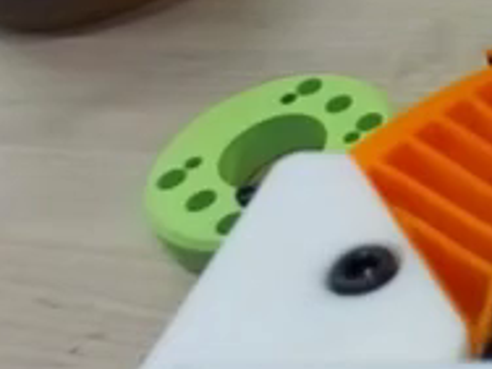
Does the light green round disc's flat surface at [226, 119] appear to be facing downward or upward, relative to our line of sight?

up

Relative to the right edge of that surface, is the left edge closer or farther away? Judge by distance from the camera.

farther away

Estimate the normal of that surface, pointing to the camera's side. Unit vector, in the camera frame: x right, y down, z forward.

(-0.36, -0.67, -0.65)

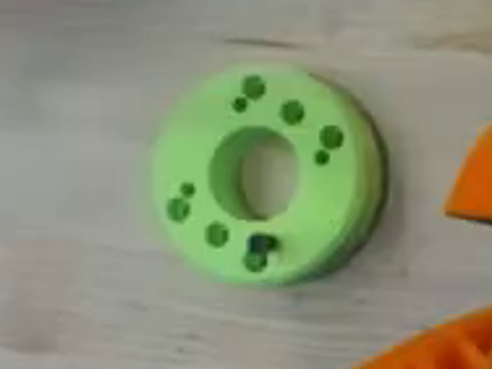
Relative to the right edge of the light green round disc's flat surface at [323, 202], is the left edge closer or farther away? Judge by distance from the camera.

farther away

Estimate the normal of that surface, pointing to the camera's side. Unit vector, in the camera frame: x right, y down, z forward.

(-0.50, -0.11, -0.86)

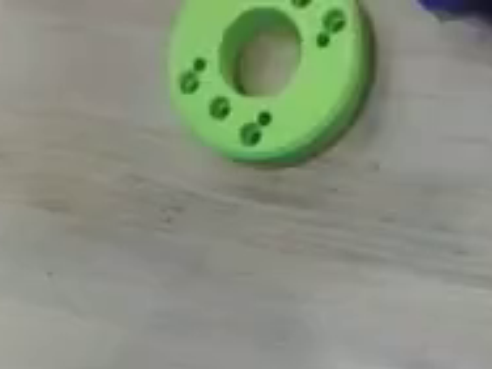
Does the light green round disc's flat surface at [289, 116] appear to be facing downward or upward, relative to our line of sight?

up

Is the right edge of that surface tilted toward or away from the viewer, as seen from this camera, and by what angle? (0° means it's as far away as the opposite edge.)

20 degrees toward

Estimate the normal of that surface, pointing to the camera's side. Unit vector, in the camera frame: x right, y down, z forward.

(-0.37, -0.23, -0.90)

